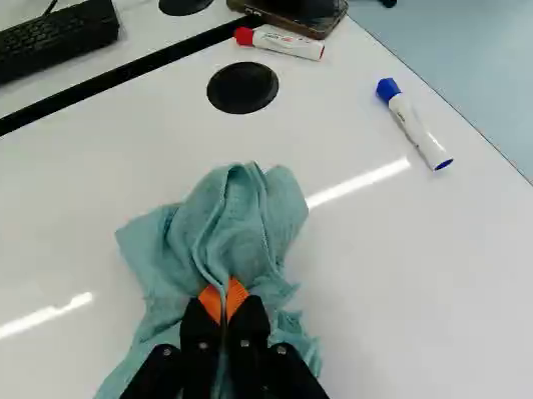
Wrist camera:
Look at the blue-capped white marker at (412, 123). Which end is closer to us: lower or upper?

the lower end

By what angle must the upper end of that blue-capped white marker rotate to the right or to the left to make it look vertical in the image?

turn it 36° to the right

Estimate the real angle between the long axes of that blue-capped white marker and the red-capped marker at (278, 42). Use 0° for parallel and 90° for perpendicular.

47°

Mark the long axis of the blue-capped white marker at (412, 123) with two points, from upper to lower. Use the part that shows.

(380, 80) and (443, 167)

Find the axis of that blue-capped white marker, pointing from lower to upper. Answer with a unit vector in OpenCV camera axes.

x=-0.35, y=-0.83, z=0.44

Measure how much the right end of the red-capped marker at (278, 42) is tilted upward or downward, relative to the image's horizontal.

11° downward

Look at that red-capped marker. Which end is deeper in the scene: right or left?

the left end

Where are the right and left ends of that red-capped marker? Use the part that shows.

(323, 51) and (234, 34)

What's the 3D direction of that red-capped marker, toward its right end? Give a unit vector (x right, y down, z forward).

x=0.92, y=0.36, z=-0.17

